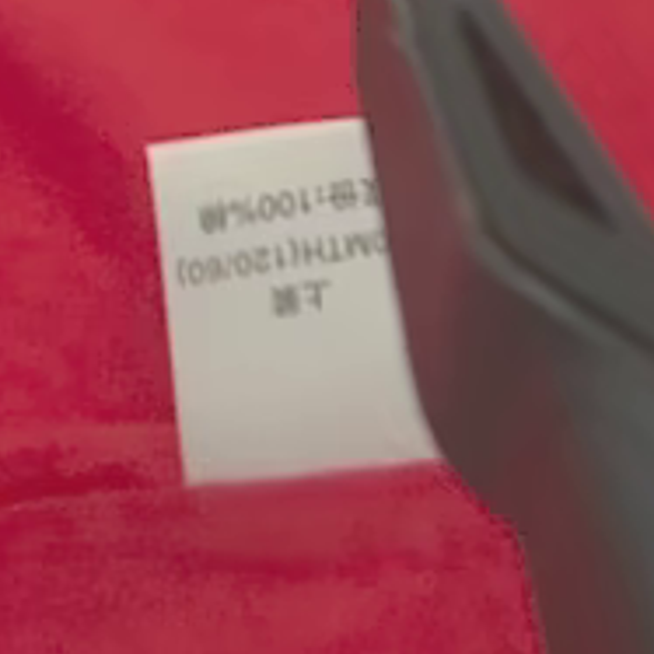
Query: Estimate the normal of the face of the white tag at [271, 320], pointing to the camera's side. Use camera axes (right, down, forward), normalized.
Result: x=0.15, y=0.24, z=-0.96
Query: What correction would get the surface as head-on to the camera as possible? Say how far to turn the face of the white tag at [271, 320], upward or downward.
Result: turn it 14 degrees up
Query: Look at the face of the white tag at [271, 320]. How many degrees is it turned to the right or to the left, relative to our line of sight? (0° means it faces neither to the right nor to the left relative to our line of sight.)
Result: 7 degrees right
